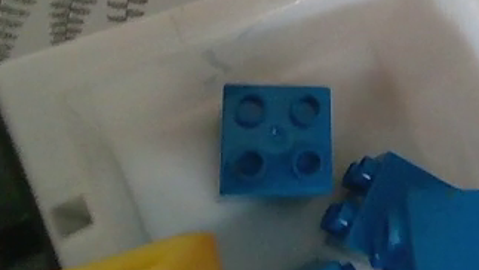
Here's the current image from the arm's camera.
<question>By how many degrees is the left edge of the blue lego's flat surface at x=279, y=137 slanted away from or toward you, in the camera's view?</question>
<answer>toward me by 9°</answer>
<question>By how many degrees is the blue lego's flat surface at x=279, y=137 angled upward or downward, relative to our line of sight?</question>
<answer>downward by 1°</answer>
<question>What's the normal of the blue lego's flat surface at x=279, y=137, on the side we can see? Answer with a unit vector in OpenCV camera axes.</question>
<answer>(0.09, 0.01, -1.00)</answer>
